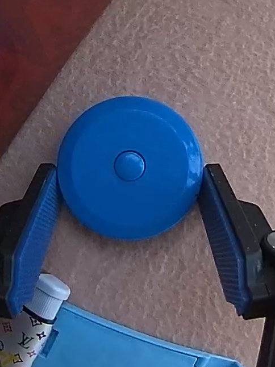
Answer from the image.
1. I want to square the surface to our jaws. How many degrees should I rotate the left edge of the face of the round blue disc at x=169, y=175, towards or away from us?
Turn it 1 degree towards us.
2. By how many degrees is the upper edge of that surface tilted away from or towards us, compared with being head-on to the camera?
1 degree towards.
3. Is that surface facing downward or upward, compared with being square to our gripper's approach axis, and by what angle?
29 degrees up.
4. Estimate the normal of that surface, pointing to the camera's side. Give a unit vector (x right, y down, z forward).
x=0.01, y=0.04, z=-1.00
